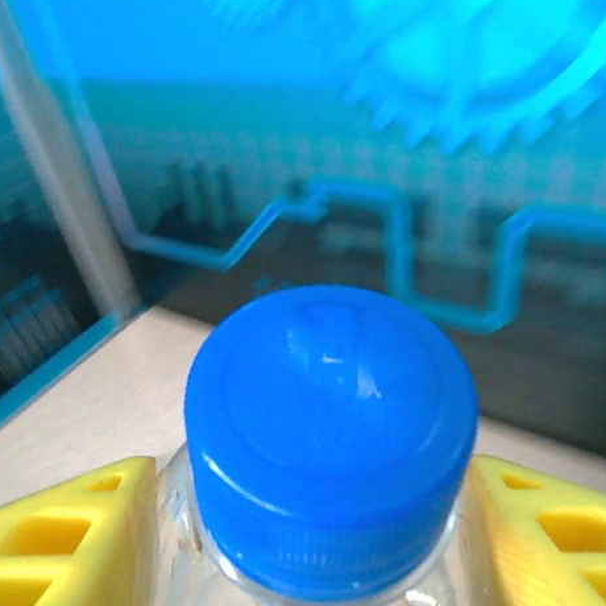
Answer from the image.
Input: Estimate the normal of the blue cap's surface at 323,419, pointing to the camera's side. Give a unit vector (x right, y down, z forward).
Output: (-0.03, -0.73, -0.68)
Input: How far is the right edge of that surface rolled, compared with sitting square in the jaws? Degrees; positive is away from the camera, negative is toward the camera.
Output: -1
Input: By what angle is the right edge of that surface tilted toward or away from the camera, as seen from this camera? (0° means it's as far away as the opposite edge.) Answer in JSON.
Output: {"direction": "none", "degrees": 0}
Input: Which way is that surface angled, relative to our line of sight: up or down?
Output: Up
